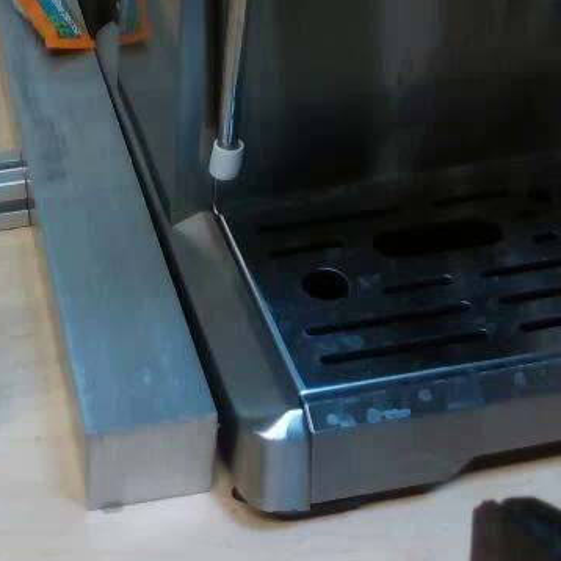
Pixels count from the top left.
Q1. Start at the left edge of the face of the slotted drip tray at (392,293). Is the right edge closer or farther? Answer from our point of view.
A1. farther

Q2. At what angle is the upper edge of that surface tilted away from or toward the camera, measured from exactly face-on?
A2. away by 48°

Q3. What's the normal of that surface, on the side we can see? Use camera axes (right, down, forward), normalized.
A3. [0.11, -0.74, -0.67]

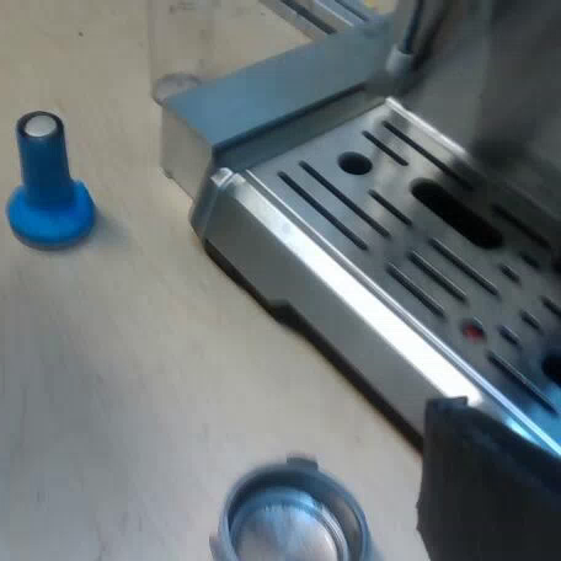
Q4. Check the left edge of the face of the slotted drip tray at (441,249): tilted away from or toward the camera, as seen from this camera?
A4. toward

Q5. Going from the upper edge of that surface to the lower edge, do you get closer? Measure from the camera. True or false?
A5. true

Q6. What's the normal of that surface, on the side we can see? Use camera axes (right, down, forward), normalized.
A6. [0.16, -0.66, -0.74]

